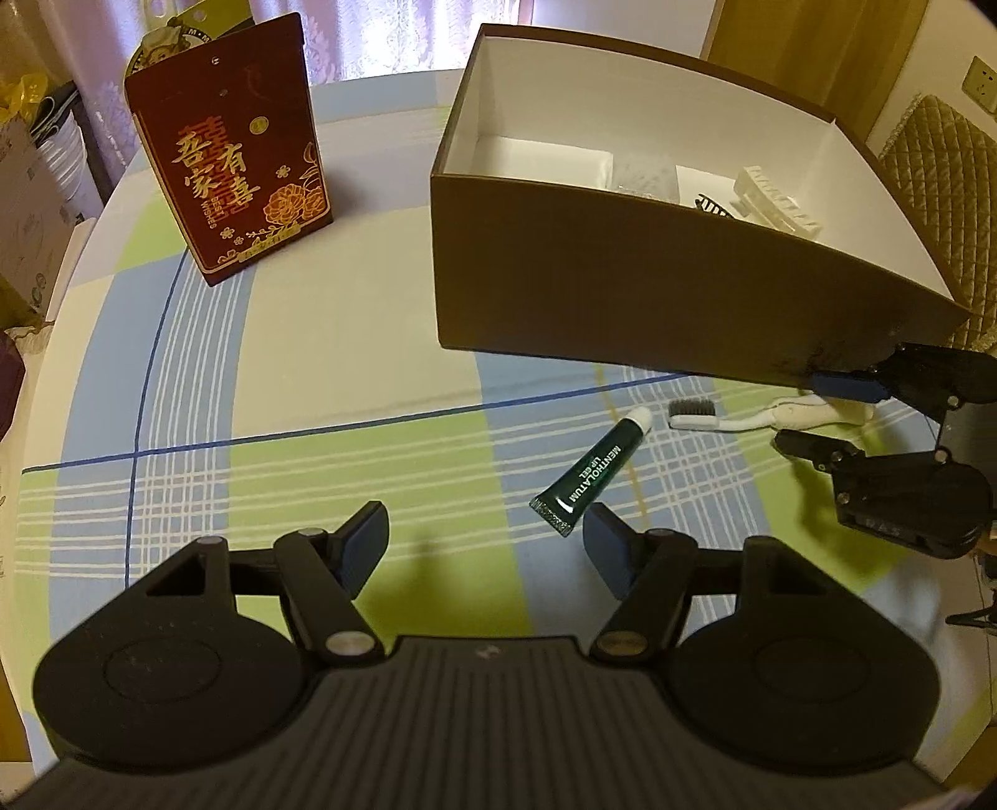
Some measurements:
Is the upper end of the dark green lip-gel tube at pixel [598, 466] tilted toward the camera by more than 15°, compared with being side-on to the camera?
No.
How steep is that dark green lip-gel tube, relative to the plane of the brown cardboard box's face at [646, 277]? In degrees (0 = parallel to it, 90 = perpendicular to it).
51°.
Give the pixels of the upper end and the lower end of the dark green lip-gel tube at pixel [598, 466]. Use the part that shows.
[646, 407] and [548, 524]
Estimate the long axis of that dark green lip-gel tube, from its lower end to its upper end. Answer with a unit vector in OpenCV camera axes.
x=0.67, y=-0.65, z=0.36
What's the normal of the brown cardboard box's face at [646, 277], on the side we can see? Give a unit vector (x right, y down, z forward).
x=-0.06, y=0.89, z=-0.46
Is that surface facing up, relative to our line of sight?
No.
